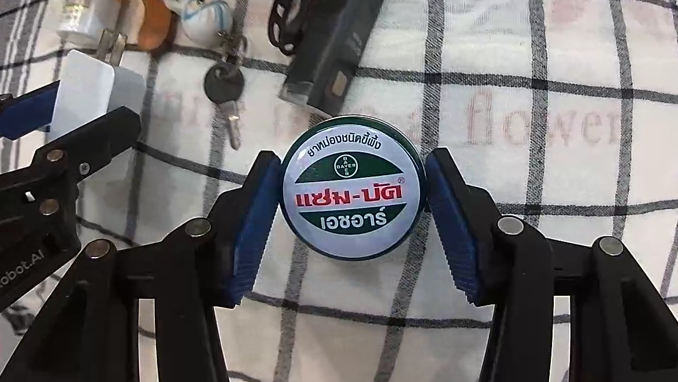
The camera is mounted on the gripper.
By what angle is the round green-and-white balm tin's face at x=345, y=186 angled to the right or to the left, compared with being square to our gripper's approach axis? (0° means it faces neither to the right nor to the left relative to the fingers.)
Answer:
7 degrees left
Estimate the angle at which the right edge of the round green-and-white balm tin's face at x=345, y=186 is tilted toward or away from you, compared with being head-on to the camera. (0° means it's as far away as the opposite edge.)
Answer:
7 degrees toward
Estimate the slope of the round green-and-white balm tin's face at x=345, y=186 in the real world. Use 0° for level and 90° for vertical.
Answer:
6 degrees
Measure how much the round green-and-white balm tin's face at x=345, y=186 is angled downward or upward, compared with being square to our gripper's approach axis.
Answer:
25 degrees up
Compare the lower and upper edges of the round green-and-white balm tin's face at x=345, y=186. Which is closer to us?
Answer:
upper
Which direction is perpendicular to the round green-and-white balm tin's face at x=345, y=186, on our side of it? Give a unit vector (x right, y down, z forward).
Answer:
x=-0.14, y=0.17, z=-0.98
